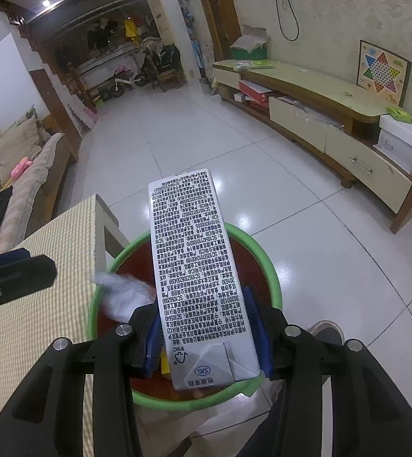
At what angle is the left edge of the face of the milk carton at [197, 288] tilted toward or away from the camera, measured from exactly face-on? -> 11° away from the camera.
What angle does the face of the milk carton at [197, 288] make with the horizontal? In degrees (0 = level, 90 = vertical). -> 11°.
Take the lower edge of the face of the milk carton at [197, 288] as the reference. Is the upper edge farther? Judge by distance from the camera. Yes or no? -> Yes.
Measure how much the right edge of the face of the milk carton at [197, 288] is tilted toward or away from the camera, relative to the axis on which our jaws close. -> 8° toward the camera.
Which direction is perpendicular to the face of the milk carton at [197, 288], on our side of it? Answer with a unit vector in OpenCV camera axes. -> (-0.14, -0.46, -0.88)
